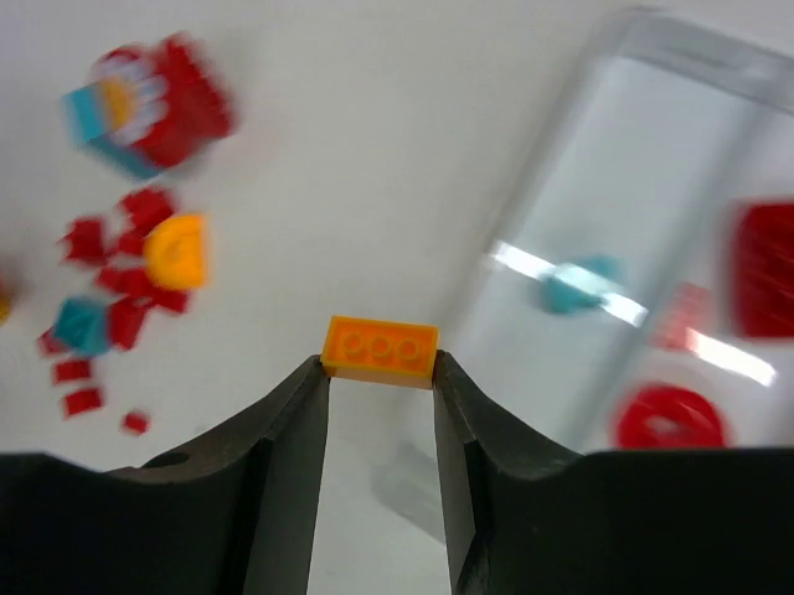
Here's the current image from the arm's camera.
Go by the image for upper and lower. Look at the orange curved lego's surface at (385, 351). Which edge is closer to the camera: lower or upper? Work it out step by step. Normal (right, down, forward): (-0.06, -0.50, -0.86)
Result: Lower
